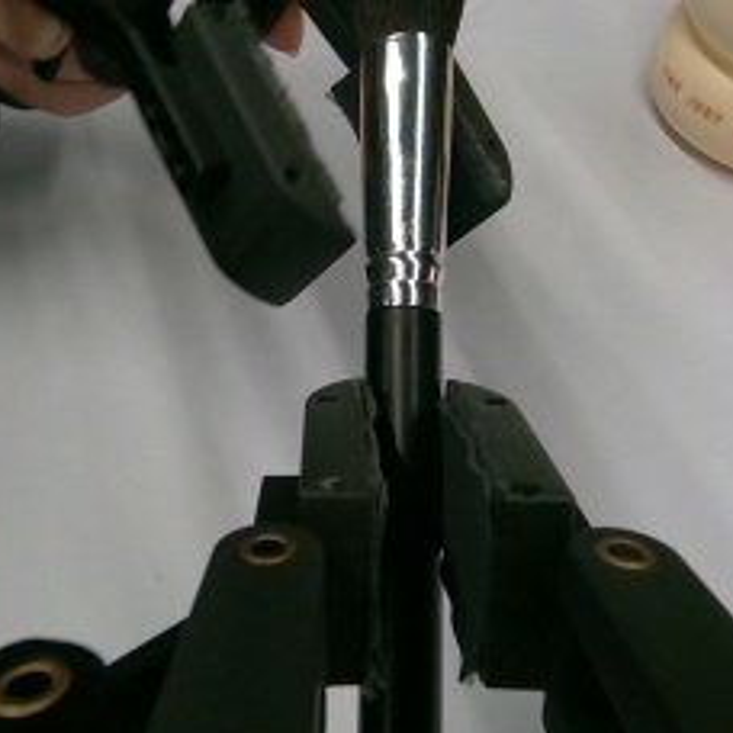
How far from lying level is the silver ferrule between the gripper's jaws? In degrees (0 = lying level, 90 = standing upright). 19°
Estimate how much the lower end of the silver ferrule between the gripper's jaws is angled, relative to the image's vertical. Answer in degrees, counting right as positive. -1
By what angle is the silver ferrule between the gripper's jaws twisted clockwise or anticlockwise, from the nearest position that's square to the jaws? clockwise by 2°
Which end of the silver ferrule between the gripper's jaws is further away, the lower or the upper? upper
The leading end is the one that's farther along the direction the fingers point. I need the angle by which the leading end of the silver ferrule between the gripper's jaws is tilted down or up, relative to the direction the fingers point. up by 60°
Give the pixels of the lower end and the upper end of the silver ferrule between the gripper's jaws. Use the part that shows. (401, 307) and (407, 33)
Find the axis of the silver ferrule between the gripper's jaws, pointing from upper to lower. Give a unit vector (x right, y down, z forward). x=-0.03, y=0.97, z=-0.24
